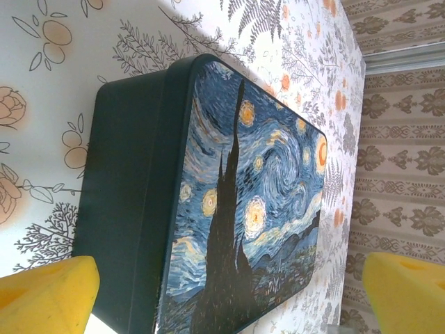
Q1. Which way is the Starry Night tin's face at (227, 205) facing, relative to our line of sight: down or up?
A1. Down

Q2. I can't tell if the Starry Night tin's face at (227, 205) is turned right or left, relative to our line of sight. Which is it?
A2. Right

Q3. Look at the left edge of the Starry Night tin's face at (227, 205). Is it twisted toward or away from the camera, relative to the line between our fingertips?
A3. Toward

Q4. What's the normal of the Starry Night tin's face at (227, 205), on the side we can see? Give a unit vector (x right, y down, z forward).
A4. (0.78, 0.08, -0.62)

